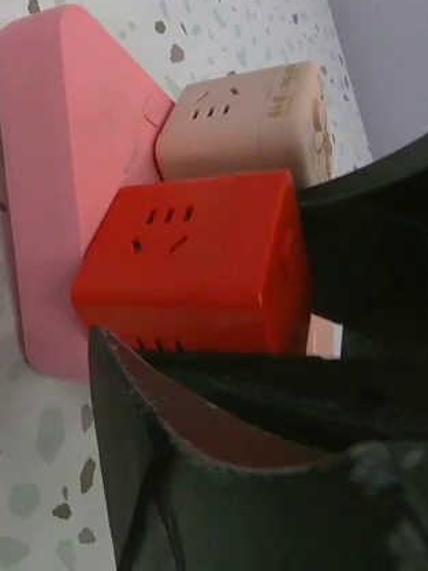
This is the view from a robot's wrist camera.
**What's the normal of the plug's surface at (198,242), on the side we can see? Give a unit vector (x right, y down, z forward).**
[-0.24, -0.65, -0.72]

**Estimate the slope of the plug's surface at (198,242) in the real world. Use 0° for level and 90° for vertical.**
78 deg

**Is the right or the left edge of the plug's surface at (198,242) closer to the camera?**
right

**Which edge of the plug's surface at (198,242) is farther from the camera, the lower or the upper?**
upper

